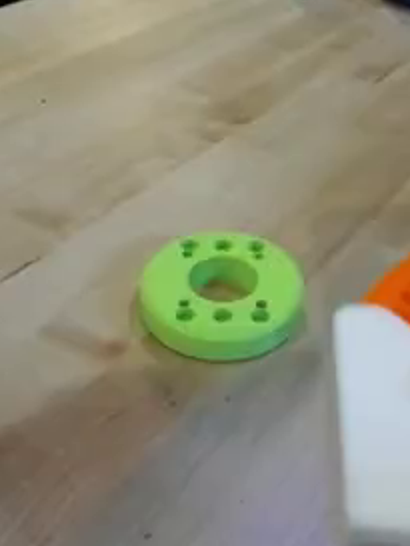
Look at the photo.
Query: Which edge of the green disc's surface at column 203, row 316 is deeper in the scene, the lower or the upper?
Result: the upper edge
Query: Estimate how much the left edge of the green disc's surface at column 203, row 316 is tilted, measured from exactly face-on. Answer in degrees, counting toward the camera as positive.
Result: 1
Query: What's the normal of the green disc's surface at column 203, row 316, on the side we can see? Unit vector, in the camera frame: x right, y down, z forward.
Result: x=0.01, y=-0.75, z=-0.67
